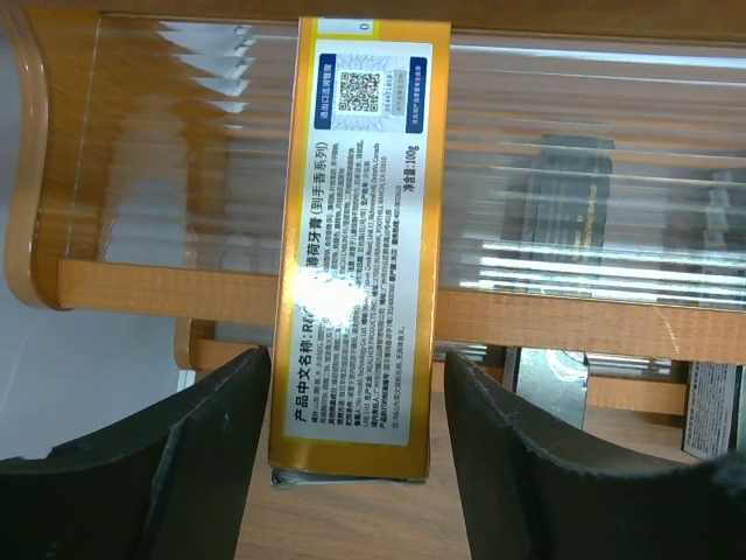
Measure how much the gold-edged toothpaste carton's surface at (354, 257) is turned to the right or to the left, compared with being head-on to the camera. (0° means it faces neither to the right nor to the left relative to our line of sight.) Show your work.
Normal (right, down, forward): [-0.05, -0.07, -1.00]
Result: Left by 5°
